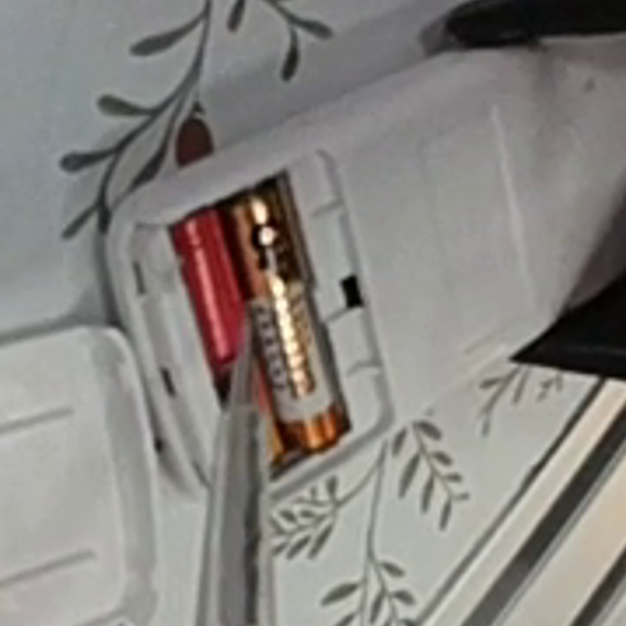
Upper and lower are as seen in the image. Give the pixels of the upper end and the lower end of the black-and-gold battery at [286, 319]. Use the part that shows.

[254, 186] and [318, 453]

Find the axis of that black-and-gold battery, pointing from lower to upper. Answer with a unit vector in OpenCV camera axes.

(-0.21, -0.92, -0.34)

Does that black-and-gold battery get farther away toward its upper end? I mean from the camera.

No

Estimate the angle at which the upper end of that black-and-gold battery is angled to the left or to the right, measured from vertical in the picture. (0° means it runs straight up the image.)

13° to the left

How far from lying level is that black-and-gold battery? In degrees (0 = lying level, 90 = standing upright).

1°

